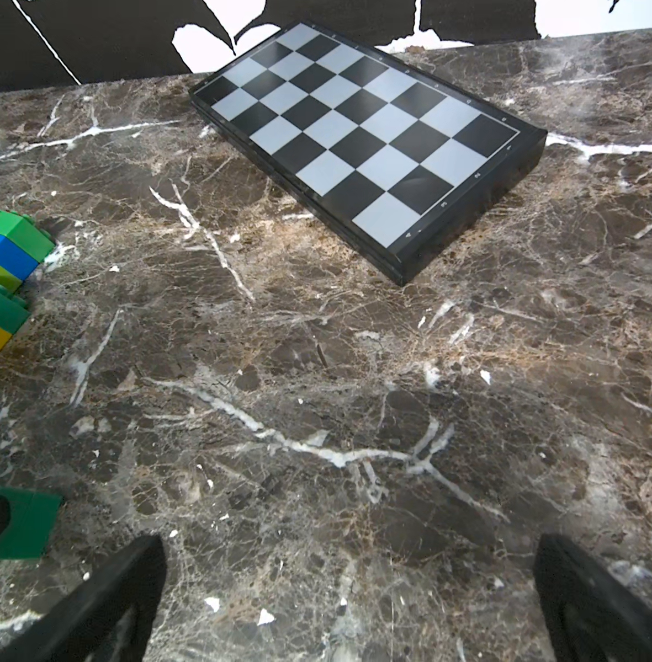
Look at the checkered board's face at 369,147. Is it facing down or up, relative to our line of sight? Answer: up
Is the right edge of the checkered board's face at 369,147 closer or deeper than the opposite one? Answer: closer
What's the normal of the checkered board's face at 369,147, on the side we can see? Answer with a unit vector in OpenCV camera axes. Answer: (-0.19, -0.47, -0.86)
